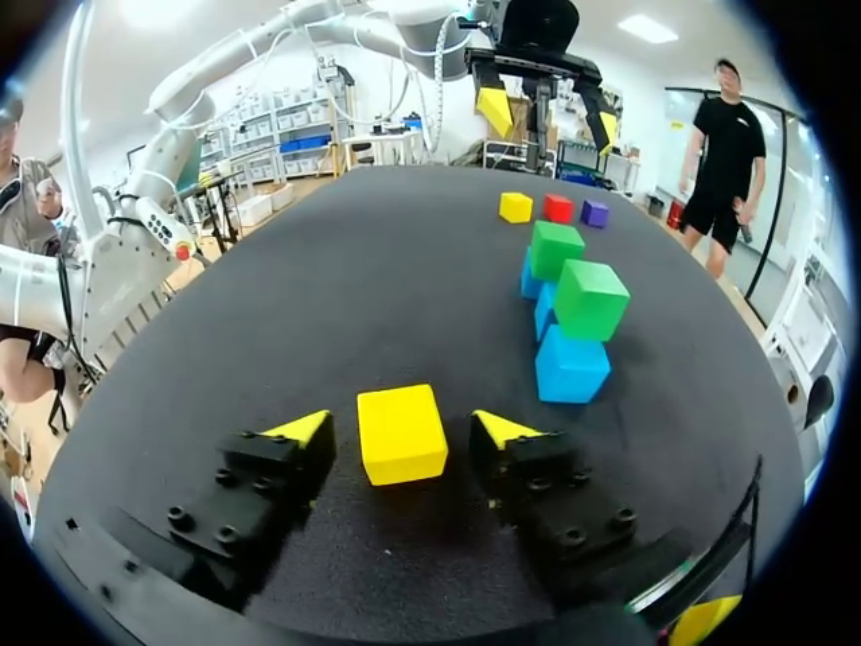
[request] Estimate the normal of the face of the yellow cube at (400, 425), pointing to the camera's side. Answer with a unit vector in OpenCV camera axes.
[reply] x=0.06, y=-0.74, z=-0.68
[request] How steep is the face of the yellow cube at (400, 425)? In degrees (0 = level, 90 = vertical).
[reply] 3°
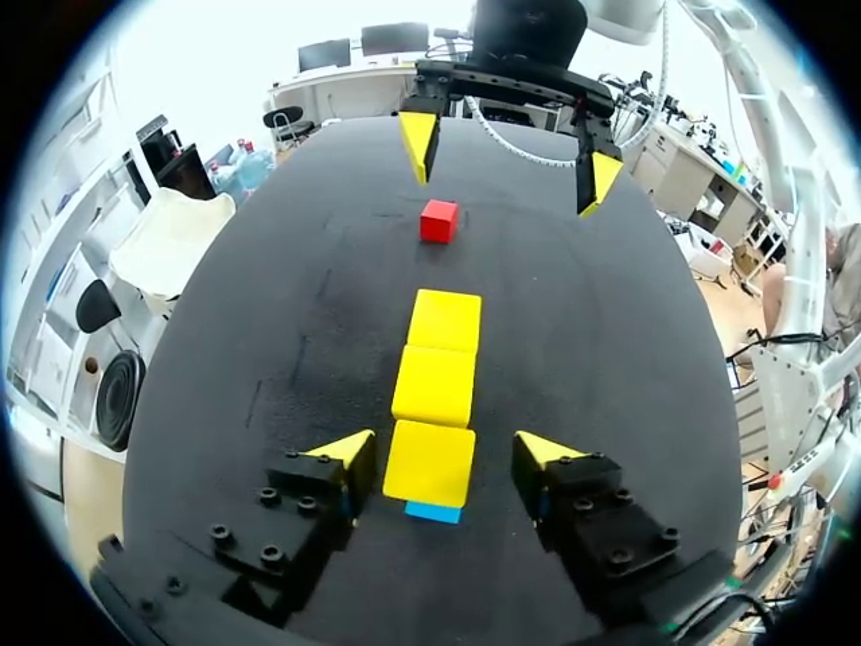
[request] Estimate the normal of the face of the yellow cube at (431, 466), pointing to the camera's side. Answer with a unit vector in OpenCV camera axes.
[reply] x=-0.02, y=-0.54, z=-0.84
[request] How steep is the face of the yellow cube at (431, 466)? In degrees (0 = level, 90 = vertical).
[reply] 2°
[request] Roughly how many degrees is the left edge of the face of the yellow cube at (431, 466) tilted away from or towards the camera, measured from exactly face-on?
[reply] away by 1°
